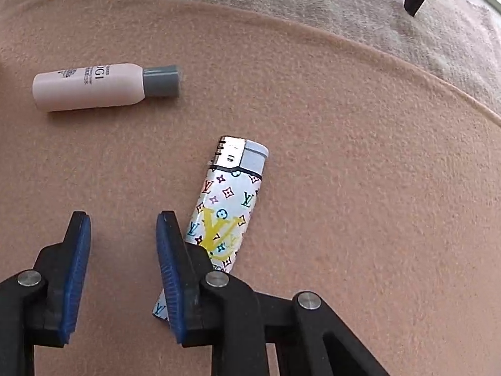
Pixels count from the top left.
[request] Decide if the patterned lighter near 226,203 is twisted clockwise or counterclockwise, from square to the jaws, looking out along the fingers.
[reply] Clockwise.
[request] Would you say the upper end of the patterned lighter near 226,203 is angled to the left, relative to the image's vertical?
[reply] No.
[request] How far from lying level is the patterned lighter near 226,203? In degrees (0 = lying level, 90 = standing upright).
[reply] 3 degrees.
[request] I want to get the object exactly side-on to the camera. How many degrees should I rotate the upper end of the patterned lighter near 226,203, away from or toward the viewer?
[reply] Turn it toward the viewer by 8 degrees.
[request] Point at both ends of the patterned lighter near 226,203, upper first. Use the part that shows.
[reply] 244,138 and 205,265
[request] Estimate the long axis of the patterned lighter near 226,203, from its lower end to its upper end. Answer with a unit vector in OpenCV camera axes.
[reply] (0.25, -0.95, 0.21)
